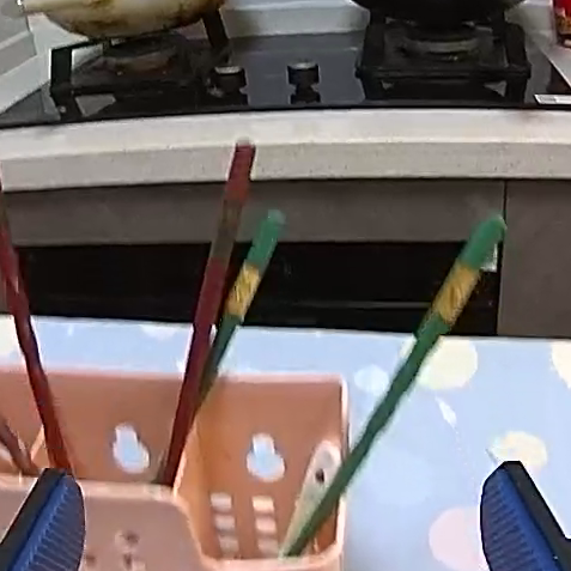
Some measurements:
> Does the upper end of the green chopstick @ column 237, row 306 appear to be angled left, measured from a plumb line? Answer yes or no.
no
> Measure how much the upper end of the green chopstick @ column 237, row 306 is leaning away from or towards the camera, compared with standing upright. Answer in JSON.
{"direction": "away", "degrees": 16}
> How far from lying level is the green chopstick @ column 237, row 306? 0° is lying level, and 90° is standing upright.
57 degrees
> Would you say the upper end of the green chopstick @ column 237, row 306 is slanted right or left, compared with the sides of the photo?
right
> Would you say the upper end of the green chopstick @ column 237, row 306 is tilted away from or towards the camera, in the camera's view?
towards
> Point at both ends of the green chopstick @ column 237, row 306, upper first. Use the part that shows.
column 278, row 209 and column 196, row 403
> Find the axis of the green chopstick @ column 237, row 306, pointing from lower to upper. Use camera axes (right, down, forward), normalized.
(0.39, -0.90, -0.18)
